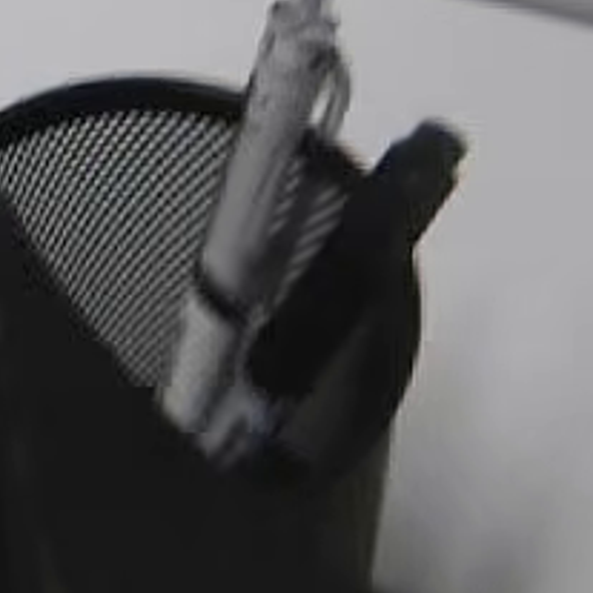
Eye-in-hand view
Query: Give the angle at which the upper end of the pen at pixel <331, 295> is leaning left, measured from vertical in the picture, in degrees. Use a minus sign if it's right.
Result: -34
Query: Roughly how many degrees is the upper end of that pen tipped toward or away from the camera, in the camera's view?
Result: 36 degrees toward the camera
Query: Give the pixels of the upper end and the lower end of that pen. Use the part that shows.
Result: <446, 127> and <216, 463>
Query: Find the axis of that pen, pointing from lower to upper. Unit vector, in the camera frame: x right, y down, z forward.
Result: x=0.45, y=-0.67, z=-0.59
